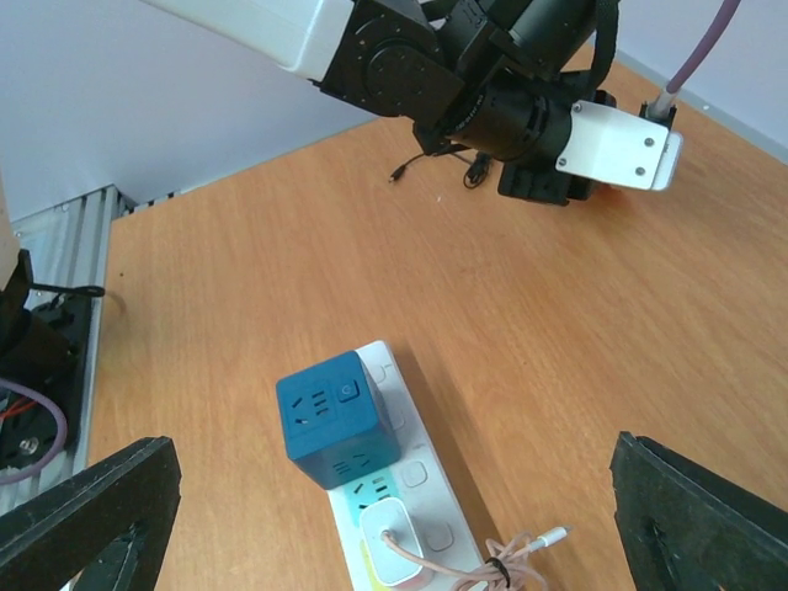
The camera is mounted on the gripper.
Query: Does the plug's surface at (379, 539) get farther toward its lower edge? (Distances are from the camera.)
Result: no
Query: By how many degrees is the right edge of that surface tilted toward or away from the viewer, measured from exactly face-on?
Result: 11 deg toward
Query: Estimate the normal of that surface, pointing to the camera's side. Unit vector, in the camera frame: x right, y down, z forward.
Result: [-0.17, -0.59, -0.79]
